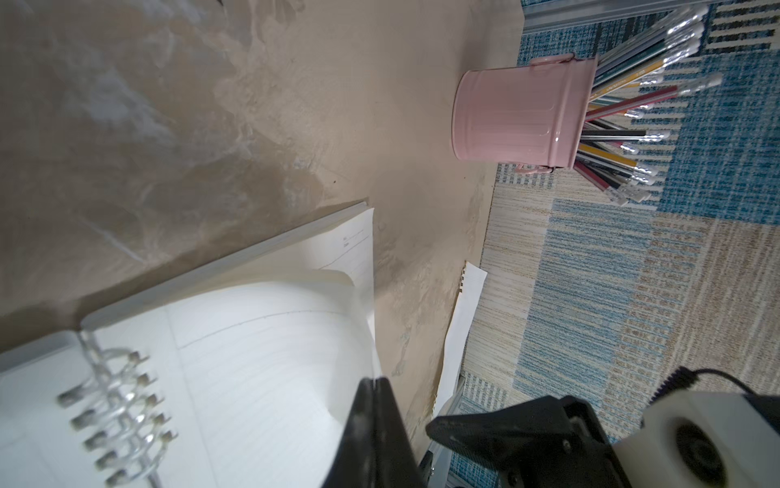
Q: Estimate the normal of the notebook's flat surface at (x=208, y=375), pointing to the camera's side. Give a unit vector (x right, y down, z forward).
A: x=0.84, y=0.18, z=-0.51
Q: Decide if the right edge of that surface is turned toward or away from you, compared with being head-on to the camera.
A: Away from me
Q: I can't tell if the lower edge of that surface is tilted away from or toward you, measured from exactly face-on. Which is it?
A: Away from me
